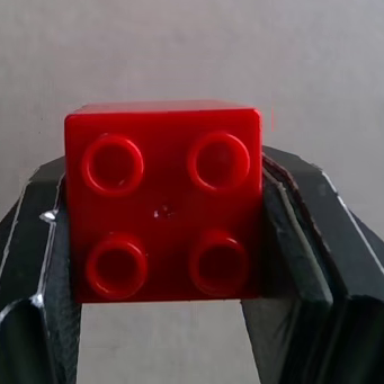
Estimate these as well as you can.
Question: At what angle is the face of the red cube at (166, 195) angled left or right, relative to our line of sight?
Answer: 4 degrees right.

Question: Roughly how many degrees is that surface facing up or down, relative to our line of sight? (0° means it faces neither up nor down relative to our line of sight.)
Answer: 10 degrees down.

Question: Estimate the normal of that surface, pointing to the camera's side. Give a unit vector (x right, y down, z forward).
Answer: x=0.12, y=0.17, z=-0.98

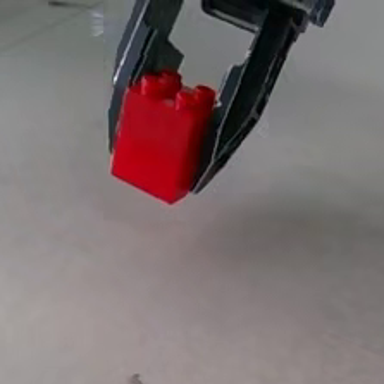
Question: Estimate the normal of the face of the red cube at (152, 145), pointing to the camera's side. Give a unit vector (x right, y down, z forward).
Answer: x=-0.36, y=0.20, z=-0.91

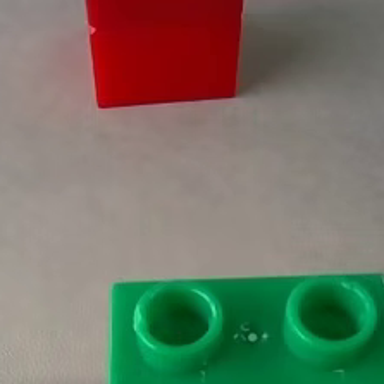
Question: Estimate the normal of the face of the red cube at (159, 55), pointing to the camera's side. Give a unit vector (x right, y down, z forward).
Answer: x=0.14, y=0.28, z=-0.95

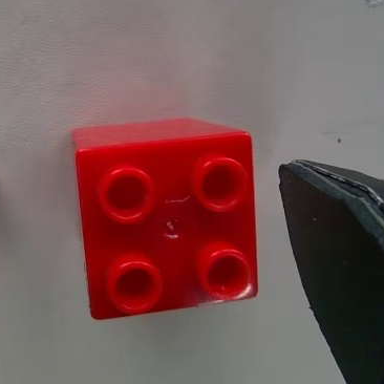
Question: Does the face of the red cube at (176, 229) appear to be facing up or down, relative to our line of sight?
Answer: Down.

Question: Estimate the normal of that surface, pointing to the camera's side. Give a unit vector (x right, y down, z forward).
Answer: x=0.32, y=0.20, z=-0.93

